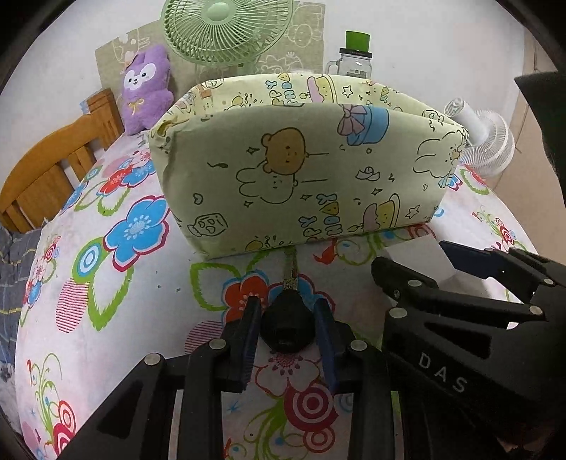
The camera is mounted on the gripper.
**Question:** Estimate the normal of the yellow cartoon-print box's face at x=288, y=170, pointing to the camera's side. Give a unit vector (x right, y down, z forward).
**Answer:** x=0.20, y=0.75, z=-0.64

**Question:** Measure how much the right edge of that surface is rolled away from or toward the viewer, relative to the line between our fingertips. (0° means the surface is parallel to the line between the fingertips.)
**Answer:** 12° away

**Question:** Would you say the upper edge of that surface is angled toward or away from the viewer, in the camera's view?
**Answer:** Toward

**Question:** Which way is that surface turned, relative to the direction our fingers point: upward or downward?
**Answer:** Down

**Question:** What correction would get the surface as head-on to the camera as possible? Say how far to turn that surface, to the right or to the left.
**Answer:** Turn it 15° left

